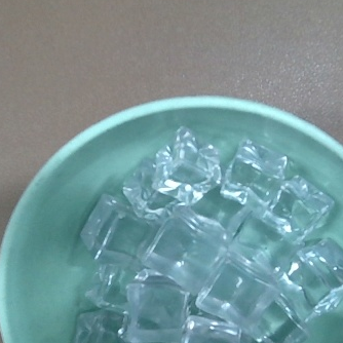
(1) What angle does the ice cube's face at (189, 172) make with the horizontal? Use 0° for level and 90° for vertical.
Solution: 6 deg.
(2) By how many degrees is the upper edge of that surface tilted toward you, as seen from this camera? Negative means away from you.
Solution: 8
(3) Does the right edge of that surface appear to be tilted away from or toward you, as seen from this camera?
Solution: Toward.
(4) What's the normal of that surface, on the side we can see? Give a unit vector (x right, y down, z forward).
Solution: (-0.21, 0.14, -0.97)
